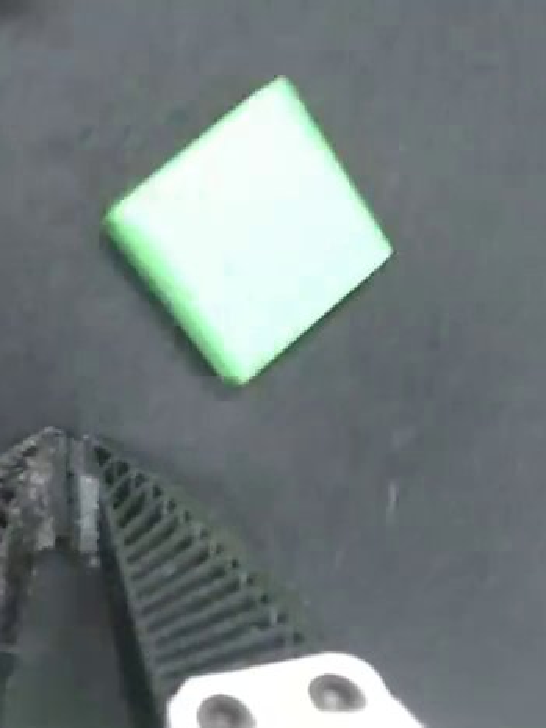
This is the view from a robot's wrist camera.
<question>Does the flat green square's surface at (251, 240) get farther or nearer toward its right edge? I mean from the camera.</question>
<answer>Farther</answer>
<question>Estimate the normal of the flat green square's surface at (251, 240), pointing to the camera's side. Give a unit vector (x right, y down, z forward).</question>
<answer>[0.45, 0.13, -0.88]</answer>
